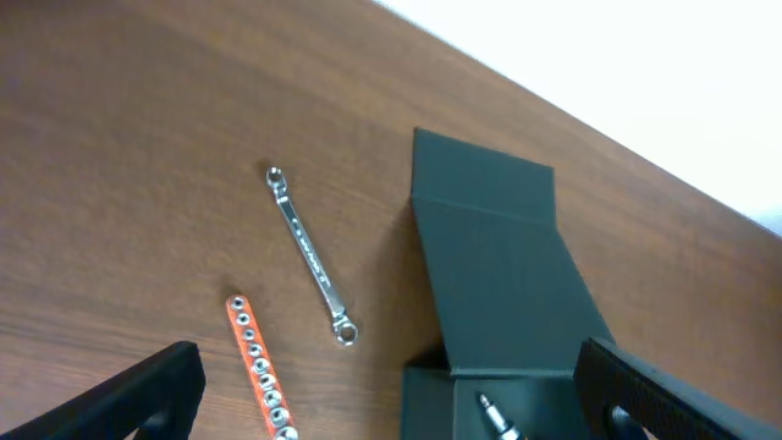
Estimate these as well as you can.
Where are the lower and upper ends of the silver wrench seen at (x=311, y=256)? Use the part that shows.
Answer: (x=354, y=343) and (x=268, y=168)
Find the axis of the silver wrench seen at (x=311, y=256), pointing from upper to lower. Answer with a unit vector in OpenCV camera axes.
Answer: (0.45, 0.89, -0.07)
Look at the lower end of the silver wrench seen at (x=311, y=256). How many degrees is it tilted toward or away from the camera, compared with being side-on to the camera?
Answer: 5° toward
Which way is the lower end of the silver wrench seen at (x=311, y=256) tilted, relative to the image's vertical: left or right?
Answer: right
